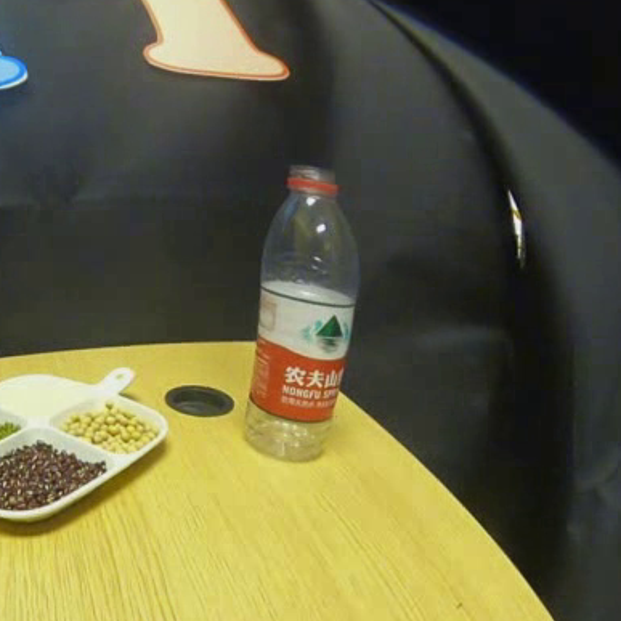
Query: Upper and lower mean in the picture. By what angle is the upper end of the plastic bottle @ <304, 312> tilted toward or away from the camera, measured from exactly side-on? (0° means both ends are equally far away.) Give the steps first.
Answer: Ends: upper <311, 167>; lower <277, 457>
Axis, lower to upper (right, down, forward): (0.17, -0.98, -0.08)
Result: 5 deg toward.
